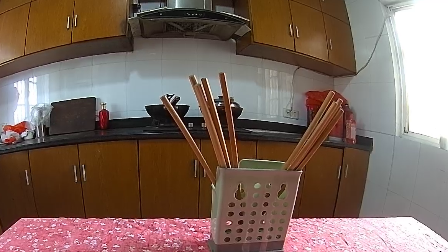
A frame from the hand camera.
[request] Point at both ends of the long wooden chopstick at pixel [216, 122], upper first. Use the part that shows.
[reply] [202, 77] and [229, 167]
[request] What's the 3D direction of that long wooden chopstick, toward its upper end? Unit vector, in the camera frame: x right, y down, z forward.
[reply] (-0.22, -0.87, -0.44)
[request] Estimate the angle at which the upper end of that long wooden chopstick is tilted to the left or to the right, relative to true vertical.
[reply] left by 18 degrees
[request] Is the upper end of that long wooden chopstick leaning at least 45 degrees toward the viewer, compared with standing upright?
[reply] no
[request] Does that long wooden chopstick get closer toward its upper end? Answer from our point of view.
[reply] yes
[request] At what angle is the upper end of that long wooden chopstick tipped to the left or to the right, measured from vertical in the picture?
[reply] left by 17 degrees
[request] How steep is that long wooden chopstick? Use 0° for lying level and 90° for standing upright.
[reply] 60 degrees
